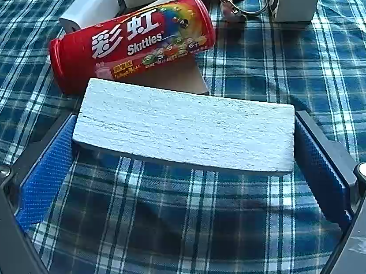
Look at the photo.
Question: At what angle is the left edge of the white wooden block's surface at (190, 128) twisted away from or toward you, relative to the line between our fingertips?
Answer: Toward by 1 degree

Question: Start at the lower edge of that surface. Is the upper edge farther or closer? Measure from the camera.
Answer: Farther

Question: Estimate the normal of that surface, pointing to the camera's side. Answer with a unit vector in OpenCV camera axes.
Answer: [0.00, -0.27, -0.96]

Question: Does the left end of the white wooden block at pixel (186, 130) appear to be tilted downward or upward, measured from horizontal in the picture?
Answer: Up

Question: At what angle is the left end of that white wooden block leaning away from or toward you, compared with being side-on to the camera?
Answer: Away by 2 degrees

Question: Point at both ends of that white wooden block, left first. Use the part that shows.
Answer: (77, 109) and (296, 140)

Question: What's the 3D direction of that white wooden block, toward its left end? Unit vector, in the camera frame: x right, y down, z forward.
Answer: [-0.99, -0.15, 0.04]

